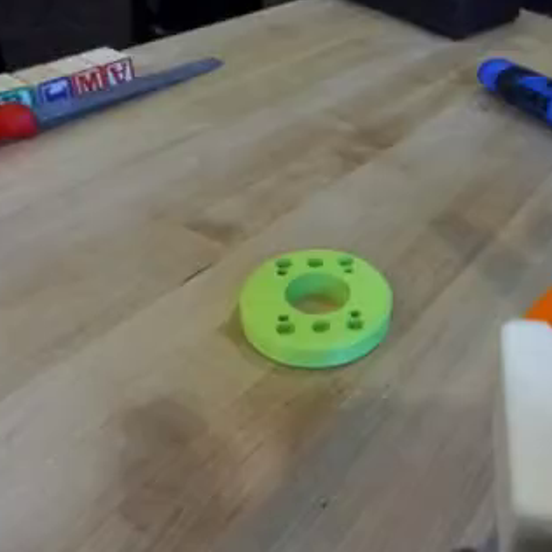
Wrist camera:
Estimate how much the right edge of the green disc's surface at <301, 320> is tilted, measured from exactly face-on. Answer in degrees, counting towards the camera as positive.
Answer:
1
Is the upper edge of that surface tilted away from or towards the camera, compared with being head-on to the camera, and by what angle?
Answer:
away by 45°
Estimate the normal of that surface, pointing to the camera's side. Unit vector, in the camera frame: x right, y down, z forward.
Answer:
x=-0.04, y=-0.75, z=-0.66
